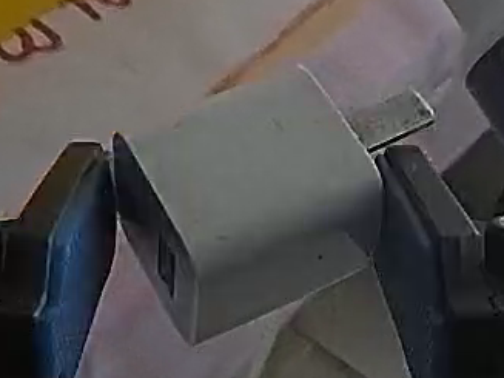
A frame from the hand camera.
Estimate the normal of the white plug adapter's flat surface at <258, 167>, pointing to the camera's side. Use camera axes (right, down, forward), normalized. [0.04, -0.58, -0.81]
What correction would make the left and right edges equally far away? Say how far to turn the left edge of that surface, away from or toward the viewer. turn it 3° away from the viewer
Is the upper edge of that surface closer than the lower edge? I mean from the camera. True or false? false
